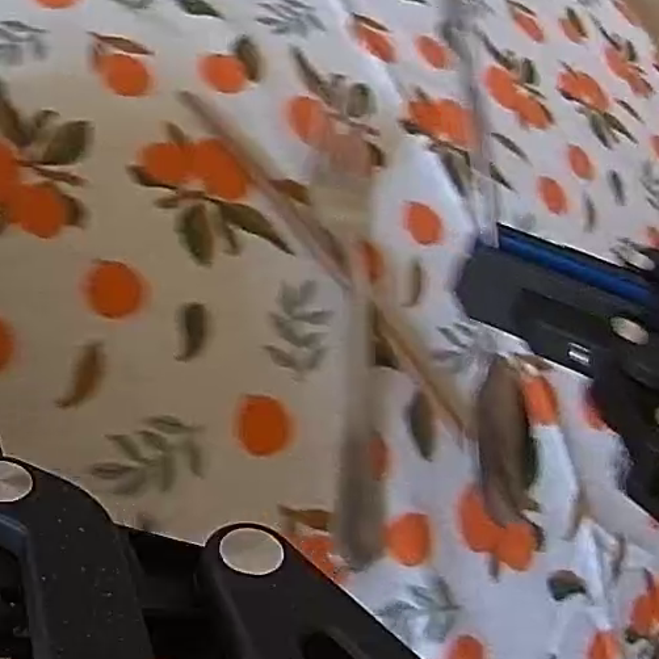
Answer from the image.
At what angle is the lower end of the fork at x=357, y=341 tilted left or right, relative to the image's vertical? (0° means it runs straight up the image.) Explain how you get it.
Ends: lower x=356, y=569; upper x=331, y=115
Result: 3° right
